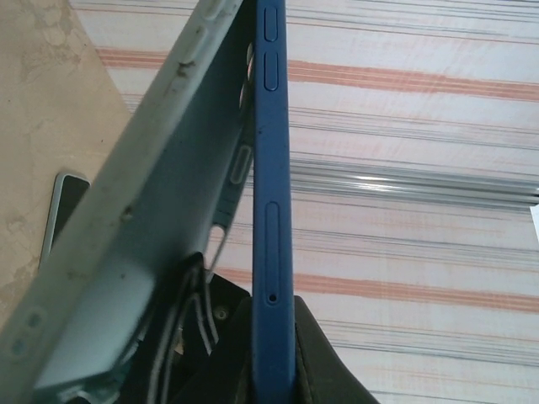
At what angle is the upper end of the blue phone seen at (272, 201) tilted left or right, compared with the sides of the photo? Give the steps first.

Ends: upper (270, 0); lower (274, 403)
Result: 1° left.

